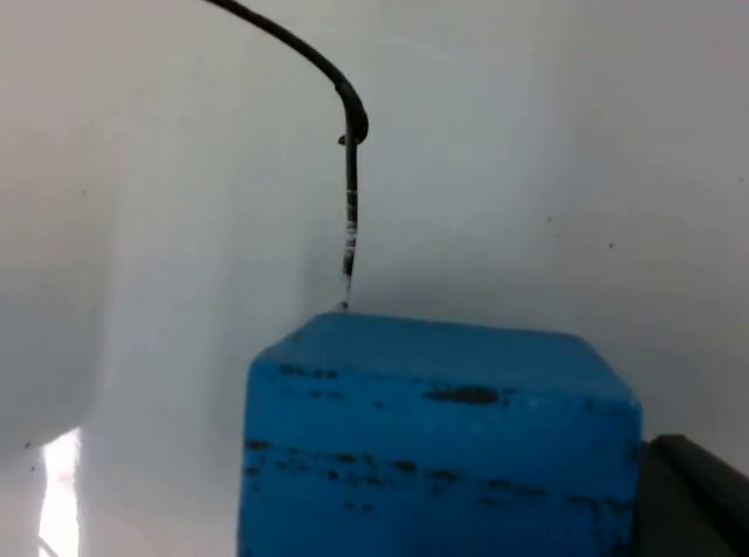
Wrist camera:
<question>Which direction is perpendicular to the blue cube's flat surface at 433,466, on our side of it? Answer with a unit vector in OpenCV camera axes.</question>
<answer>(-0.14, -0.02, -0.99)</answer>
